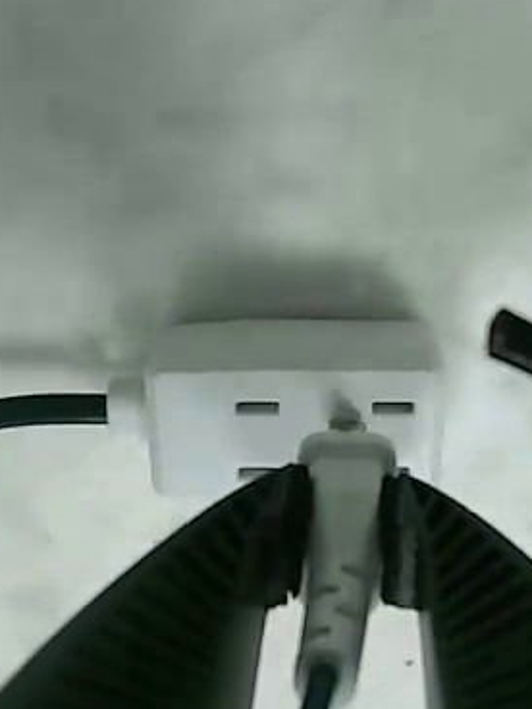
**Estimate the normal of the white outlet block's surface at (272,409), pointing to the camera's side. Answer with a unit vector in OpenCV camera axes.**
(-0.07, 0.38, -0.92)

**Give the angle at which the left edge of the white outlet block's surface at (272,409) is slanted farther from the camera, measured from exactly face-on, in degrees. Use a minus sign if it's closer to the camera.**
4

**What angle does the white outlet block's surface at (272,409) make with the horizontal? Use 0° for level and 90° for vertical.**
1°.

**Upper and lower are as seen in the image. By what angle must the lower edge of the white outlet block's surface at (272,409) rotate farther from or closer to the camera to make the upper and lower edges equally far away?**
Turn it closer to the camera by 26°.

